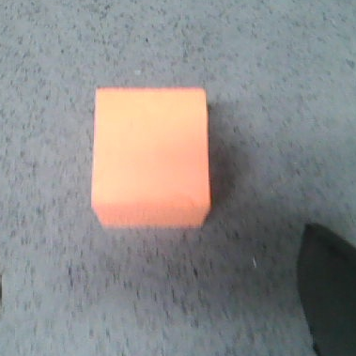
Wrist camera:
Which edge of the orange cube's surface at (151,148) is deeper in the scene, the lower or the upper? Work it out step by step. Normal (right, down, forward): x=0.07, y=-0.27, z=-0.96
Result: Upper.
